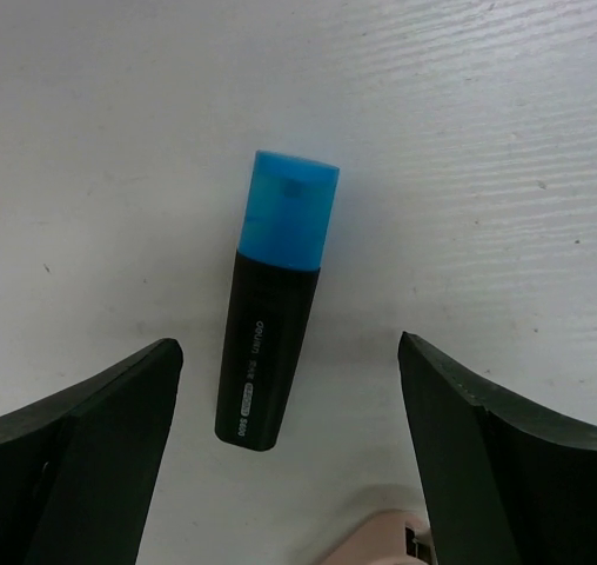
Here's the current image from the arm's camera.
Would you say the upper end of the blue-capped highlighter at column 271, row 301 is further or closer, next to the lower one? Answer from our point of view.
closer
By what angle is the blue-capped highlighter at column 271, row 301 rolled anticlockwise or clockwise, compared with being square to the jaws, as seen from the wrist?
13 degrees clockwise
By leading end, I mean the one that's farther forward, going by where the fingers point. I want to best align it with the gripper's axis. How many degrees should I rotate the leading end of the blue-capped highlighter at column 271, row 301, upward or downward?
turn it 61 degrees down
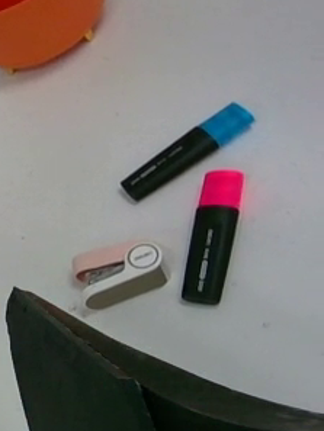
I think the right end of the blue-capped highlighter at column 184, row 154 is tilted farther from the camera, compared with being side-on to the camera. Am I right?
yes
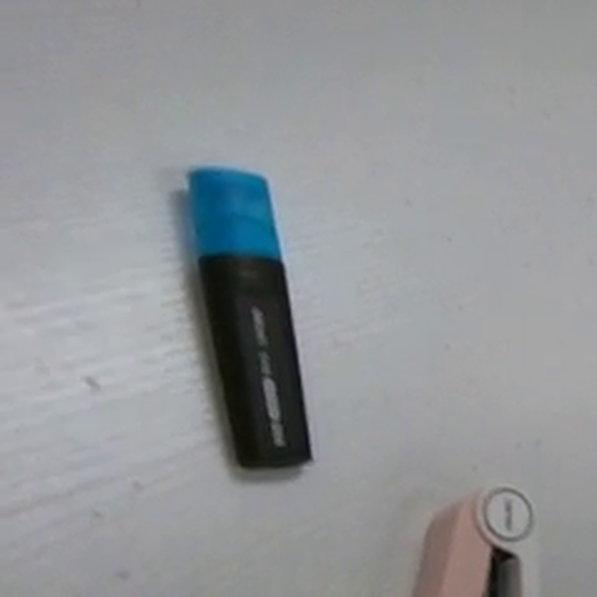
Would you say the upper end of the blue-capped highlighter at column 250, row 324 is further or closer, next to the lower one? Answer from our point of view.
further
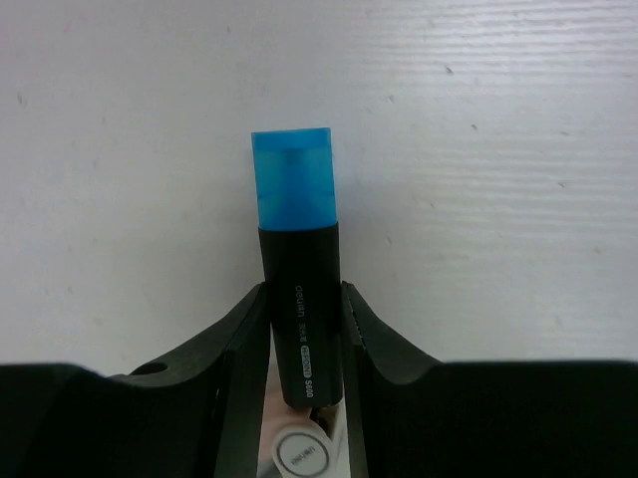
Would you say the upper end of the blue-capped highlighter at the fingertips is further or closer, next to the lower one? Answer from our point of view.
closer
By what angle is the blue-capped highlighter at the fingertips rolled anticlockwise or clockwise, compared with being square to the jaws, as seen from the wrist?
3 degrees anticlockwise
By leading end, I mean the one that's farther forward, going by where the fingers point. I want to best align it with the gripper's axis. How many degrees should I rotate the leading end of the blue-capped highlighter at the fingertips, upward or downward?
turn it 55 degrees down
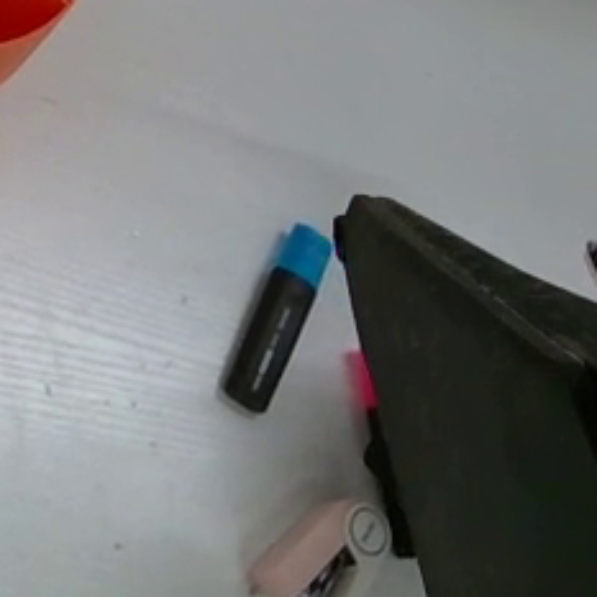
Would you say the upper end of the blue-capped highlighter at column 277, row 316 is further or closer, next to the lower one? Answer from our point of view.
further
